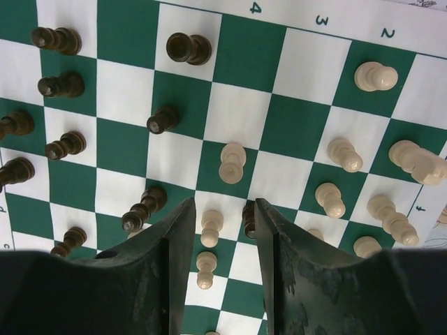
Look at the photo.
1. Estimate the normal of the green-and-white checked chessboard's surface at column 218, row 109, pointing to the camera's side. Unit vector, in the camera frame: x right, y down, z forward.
x=-0.10, y=0.35, z=-0.93
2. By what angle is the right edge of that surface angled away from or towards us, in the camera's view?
towards us by 7 degrees
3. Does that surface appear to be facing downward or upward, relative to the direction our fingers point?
upward
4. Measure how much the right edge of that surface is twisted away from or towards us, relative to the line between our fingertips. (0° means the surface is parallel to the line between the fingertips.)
towards us by 5 degrees
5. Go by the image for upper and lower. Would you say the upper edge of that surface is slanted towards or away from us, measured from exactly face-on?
towards us
